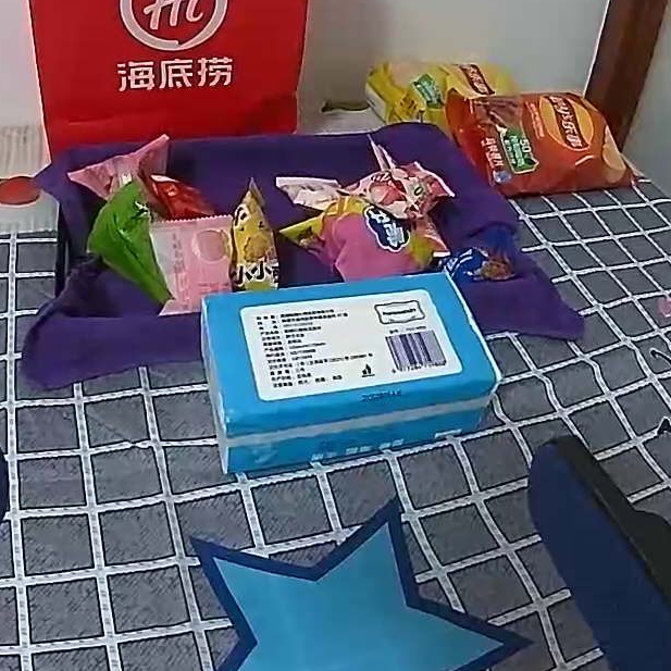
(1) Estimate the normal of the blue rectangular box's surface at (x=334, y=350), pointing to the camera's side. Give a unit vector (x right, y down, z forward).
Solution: x=0.14, y=-0.63, z=-0.77
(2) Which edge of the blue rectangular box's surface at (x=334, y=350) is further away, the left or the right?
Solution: the right edge
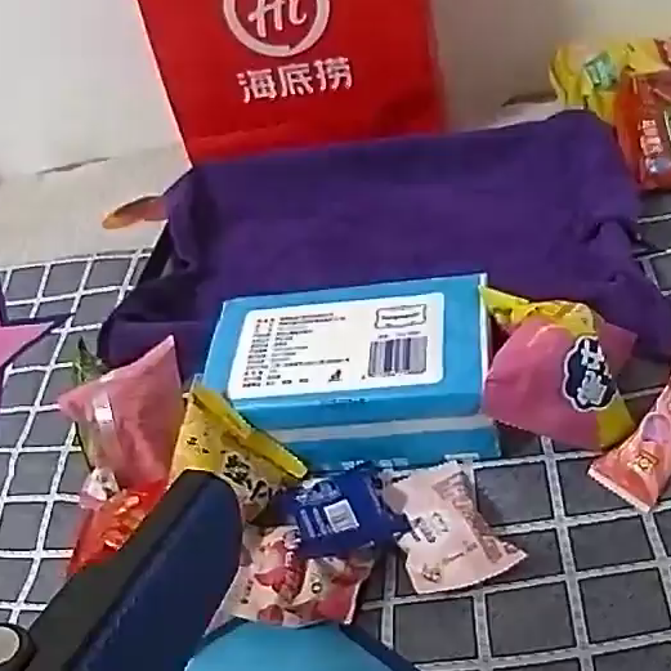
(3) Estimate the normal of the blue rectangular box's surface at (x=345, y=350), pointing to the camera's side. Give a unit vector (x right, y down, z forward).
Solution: x=-0.25, y=-0.68, z=-0.69
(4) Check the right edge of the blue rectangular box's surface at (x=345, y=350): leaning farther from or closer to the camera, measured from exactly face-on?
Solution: closer to the camera
